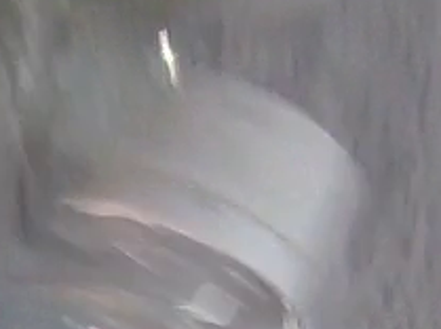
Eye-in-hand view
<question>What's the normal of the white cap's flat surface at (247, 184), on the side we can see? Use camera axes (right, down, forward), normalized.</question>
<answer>[0.53, -0.01, -0.85]</answer>
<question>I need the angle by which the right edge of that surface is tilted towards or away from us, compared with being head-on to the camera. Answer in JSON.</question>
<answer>{"direction": "away", "degrees": 34}</answer>
